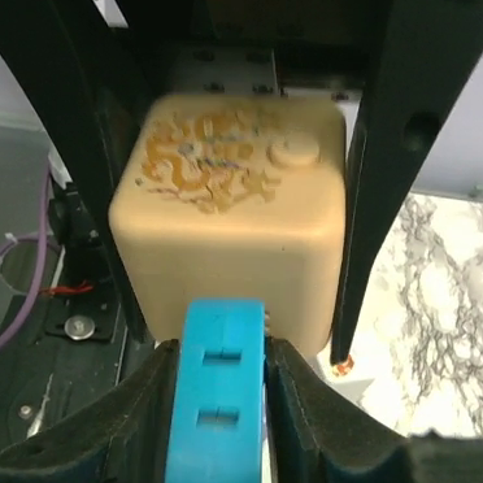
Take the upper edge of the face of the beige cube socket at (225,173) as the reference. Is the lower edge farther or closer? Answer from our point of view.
closer
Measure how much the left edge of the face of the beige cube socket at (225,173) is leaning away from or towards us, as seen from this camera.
6° away
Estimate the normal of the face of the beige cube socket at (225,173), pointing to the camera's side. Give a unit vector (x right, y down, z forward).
x=-0.05, y=-0.44, z=-0.90
